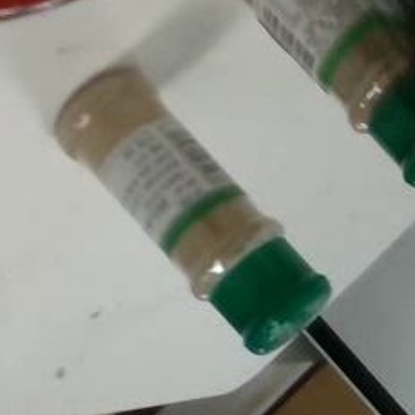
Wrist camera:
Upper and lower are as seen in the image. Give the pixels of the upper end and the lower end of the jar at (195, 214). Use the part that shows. (79, 88) and (300, 329)
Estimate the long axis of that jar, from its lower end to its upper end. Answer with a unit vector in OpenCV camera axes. [-0.62, -0.70, 0.35]
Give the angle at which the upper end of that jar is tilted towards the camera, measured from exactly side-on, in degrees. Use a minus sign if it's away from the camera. -21
